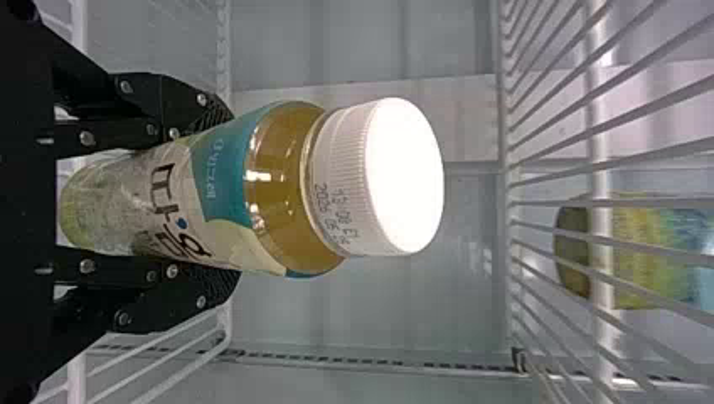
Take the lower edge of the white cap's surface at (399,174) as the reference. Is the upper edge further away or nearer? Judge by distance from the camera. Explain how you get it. Normal (right, down, forward): [0.72, -0.09, -0.69]
Result: Further away.
